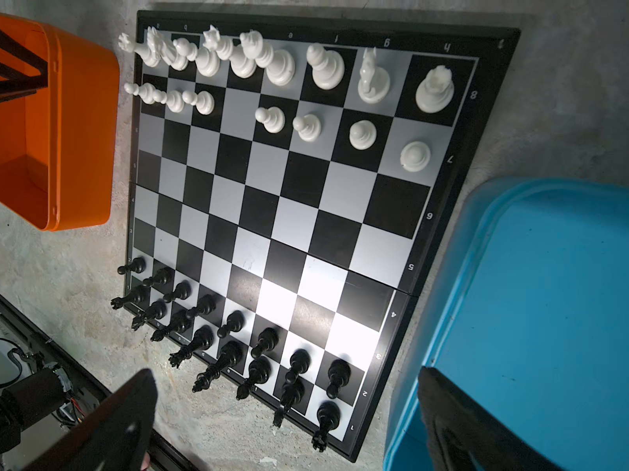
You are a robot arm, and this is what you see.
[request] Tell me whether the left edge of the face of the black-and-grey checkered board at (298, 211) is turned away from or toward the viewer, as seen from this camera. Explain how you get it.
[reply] Normal (right, down, forward): [-0.33, 0.18, -0.93]
Result: away
